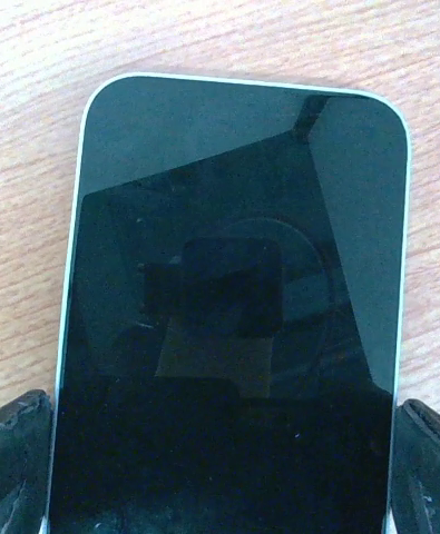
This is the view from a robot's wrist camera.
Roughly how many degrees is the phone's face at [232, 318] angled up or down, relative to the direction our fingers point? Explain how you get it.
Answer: Normal (right, down, forward): [0.04, -0.04, -1.00]
Fingers: [0.01, -0.47, 0.88]
Result: up by 30°
